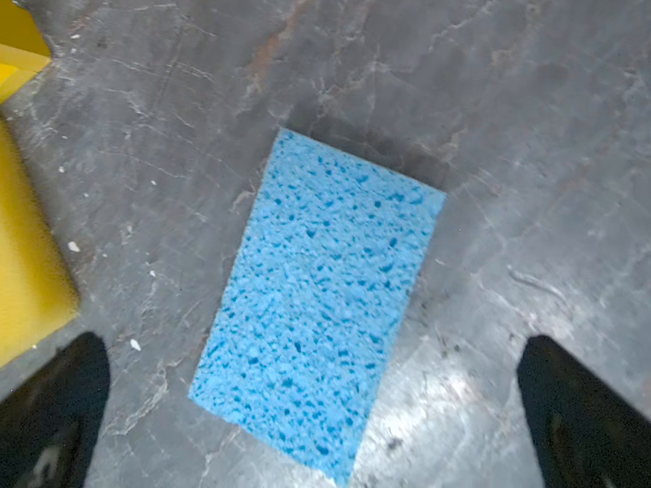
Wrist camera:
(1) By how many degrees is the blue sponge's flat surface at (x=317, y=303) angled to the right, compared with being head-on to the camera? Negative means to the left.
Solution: -12
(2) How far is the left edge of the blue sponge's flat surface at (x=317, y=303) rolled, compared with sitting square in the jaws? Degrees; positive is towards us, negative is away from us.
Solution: -12
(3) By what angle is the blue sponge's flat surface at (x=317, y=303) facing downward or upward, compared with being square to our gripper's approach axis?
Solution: upward by 32 deg
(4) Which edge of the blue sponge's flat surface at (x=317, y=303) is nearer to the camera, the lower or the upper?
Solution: the upper edge
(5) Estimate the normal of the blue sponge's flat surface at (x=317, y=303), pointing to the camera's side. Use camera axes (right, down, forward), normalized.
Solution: x=-0.18, y=0.19, z=-0.97
